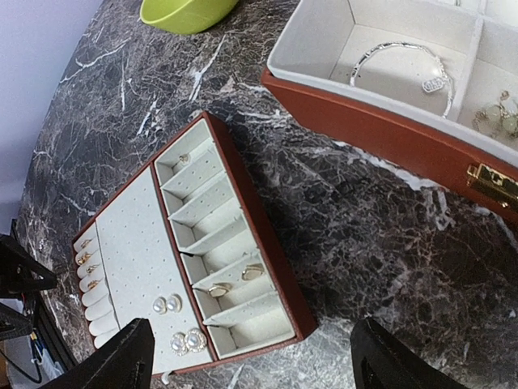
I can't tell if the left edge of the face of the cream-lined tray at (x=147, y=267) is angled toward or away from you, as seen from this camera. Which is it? Away
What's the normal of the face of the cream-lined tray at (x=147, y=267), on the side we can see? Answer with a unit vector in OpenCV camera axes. (-0.47, -0.19, -0.86)
